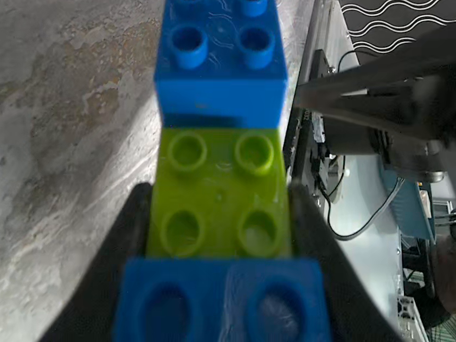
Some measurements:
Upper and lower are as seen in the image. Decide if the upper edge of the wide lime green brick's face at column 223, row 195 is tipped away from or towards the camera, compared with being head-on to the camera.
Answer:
Away from the camera
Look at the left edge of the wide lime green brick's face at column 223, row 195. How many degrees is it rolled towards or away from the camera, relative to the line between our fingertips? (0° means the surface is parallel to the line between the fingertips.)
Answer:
1° towards the camera
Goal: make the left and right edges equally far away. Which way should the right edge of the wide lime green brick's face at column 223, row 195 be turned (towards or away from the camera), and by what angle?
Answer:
Turn it 1° towards the camera
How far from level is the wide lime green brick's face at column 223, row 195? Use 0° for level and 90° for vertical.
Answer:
62°
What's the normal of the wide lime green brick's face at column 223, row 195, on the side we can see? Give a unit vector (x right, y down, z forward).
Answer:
x=0.03, y=-0.44, z=-0.90
